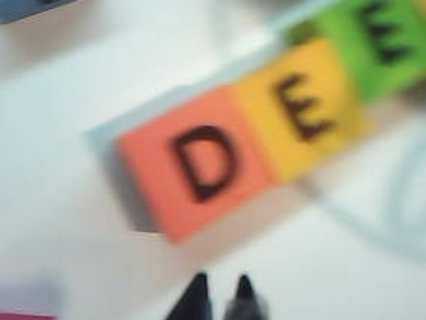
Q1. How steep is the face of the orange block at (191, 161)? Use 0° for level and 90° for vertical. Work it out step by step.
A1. Normal (right, down, forward): (0.17, 0.06, -0.98)
Up: (0.18, 0.05, -0.98)
Result: 1°

